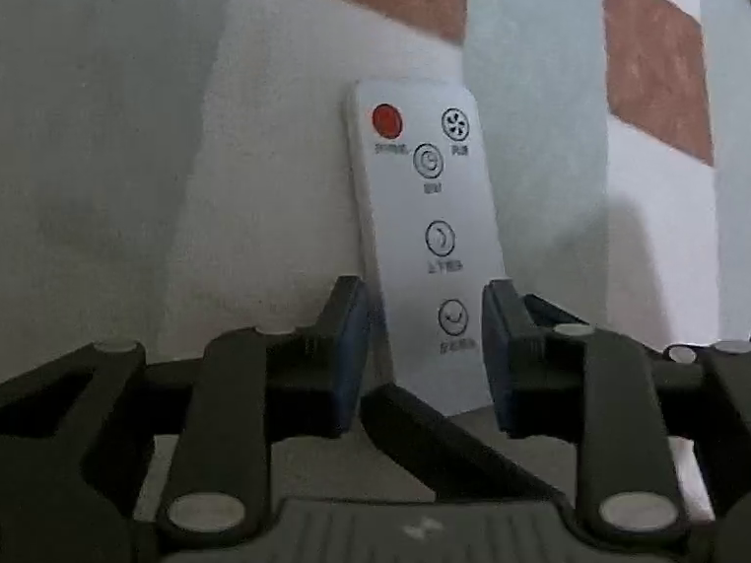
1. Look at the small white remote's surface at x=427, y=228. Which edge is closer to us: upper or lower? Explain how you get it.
Normal (right, down, forward): [0.51, -0.13, -0.85]
Result: the lower edge
